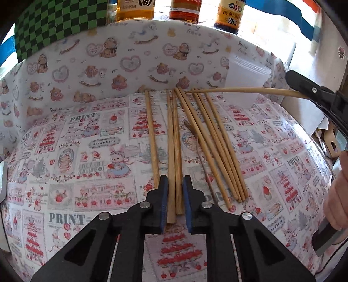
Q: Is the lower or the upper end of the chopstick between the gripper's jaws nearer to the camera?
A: the lower end
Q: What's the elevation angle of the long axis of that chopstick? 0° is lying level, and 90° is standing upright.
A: 2°
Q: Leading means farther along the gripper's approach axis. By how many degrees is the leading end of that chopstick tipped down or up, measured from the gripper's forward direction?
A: 33° up
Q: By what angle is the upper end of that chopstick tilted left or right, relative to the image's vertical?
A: 1° left
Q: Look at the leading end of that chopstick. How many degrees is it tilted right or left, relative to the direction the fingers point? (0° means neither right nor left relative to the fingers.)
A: 2° left
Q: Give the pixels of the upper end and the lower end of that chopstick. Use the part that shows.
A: 169,91 and 172,223
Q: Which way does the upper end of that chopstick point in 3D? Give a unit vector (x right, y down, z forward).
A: [-0.03, -0.73, 0.68]
